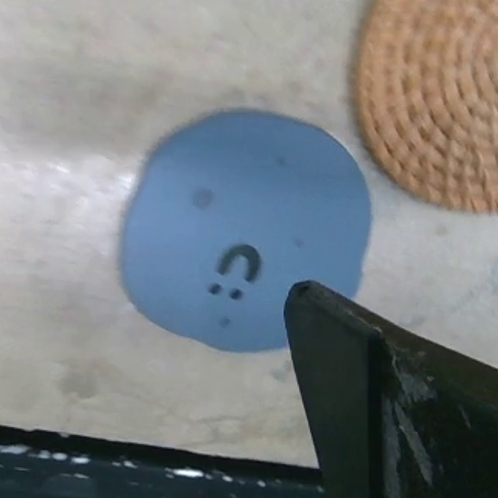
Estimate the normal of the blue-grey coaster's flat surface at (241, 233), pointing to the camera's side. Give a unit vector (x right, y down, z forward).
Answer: [0.22, 0.46, -0.86]
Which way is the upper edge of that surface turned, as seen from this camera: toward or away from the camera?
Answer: toward the camera
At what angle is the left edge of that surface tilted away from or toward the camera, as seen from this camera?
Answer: 14° toward the camera
